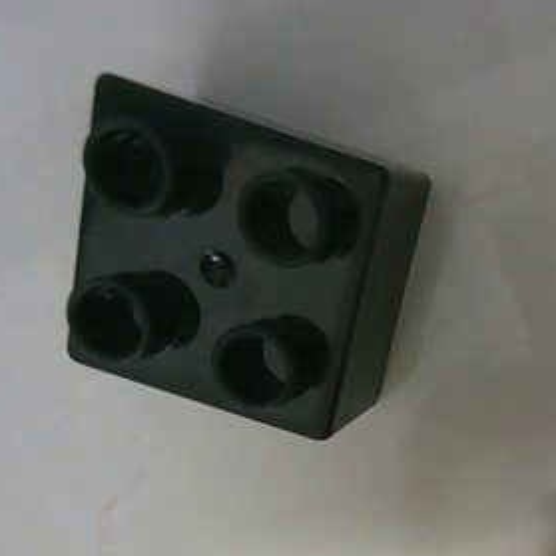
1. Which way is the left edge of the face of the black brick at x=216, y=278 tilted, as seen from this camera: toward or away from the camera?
Away.
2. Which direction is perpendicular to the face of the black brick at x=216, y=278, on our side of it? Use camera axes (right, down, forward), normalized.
[-0.36, 0.08, -0.93]
